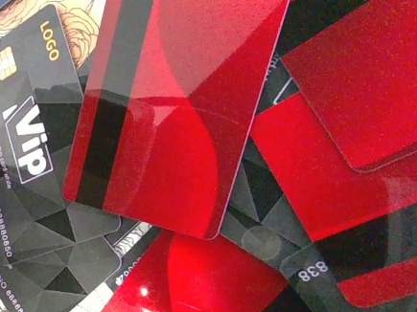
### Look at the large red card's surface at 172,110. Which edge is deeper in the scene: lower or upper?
Upper.

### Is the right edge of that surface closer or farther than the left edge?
Closer.

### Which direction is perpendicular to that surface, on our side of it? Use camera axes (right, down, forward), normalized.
[-0.25, -0.12, -0.96]

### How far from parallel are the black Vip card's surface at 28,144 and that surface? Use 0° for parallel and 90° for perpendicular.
1 degree.

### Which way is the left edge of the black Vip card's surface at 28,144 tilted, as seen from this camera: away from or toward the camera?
Away.

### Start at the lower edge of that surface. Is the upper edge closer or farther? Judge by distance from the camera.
Farther.

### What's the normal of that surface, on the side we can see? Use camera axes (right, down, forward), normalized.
[-0.24, -0.11, -0.97]

